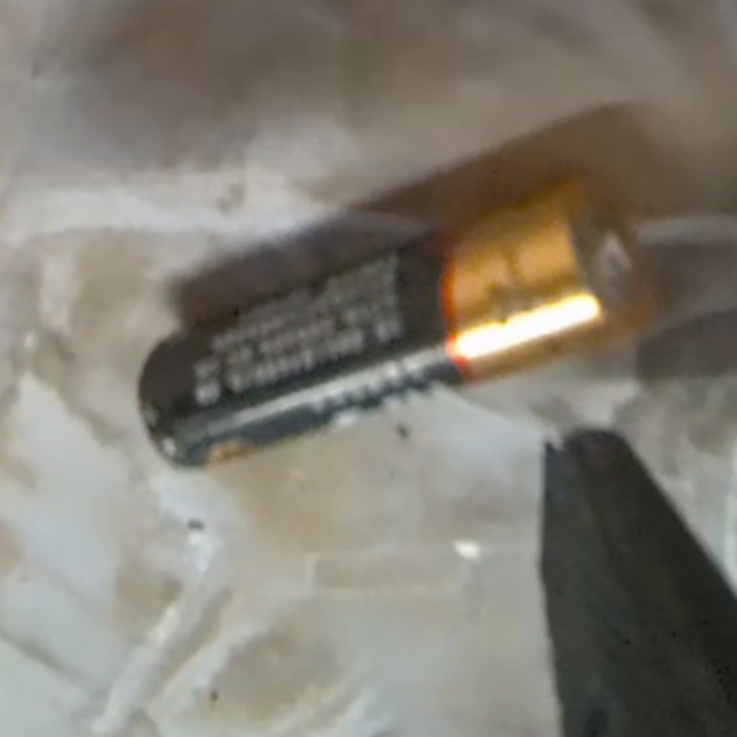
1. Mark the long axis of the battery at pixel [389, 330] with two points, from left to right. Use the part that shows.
[146, 425] and [630, 236]
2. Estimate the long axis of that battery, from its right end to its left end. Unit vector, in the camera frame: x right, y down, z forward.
[-0.76, 0.26, 0.59]
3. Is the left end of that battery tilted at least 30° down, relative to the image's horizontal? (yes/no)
No
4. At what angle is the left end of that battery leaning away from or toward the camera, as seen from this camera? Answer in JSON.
{"direction": "away", "degrees": 37}
